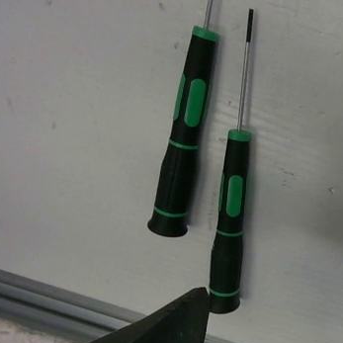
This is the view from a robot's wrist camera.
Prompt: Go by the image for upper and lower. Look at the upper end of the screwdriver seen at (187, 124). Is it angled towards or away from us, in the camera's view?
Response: Towards us.

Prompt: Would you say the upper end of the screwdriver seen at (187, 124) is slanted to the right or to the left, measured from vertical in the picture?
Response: To the right.

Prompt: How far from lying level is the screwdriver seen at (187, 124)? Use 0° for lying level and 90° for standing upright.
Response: 3 deg.

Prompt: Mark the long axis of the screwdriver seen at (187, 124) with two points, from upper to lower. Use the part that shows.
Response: (211, 0) and (165, 236)

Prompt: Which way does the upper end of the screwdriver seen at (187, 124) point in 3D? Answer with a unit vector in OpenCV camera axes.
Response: (0.19, -0.92, -0.34)

